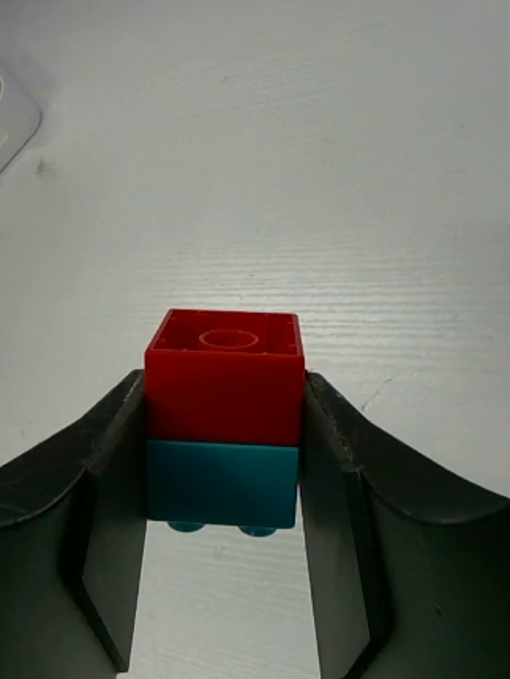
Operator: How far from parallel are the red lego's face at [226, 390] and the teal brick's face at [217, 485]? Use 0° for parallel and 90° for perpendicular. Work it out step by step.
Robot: Normal (right, down, forward): [-0.01, 0.23, -0.97]
Other normal: [0.00, 0.32, -0.95]
Result: 5 degrees
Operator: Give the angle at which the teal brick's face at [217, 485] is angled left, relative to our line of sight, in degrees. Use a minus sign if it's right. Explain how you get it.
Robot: Normal (right, down, forward): [0.00, 0.32, -0.95]
Result: 4
